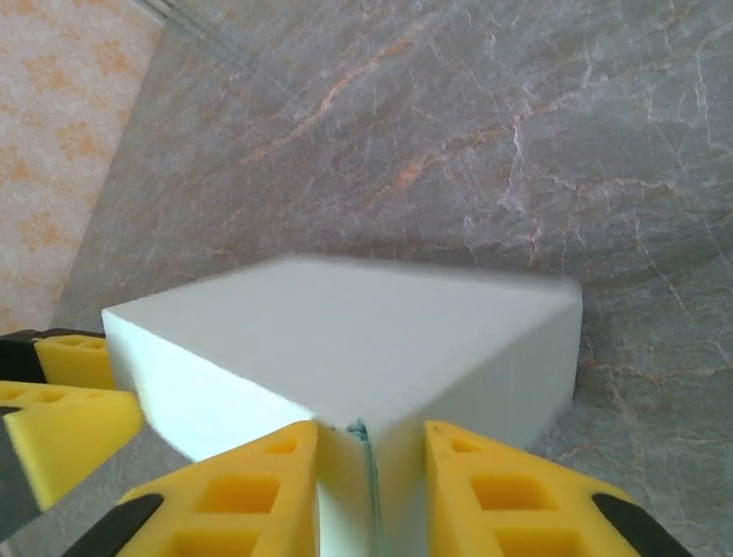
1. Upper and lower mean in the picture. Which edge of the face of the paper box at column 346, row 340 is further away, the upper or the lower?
Upper.
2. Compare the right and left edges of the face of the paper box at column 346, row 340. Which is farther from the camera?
Left.
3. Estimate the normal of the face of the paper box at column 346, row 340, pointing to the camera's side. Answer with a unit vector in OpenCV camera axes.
[-0.10, -0.96, -0.27]
